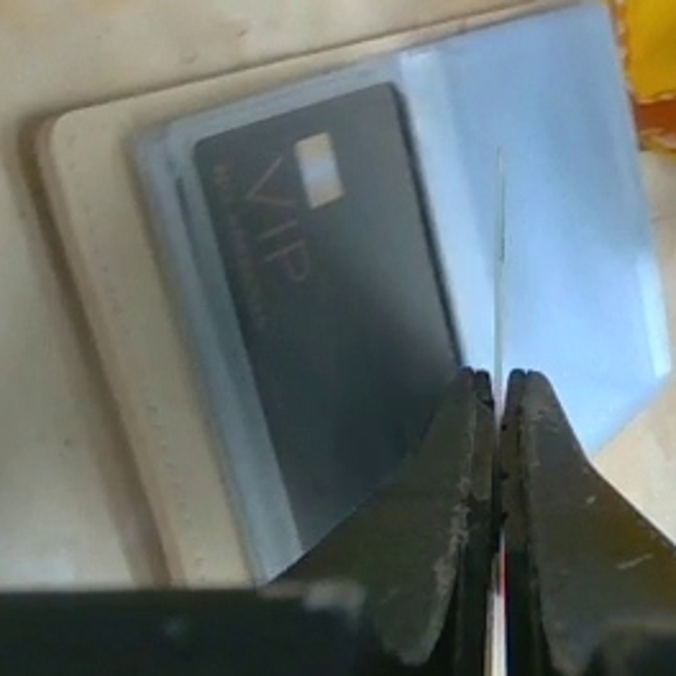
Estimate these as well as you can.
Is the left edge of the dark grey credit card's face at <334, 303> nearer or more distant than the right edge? Nearer.
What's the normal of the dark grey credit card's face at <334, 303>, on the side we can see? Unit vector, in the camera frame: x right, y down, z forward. (0.75, 0.00, -0.66)
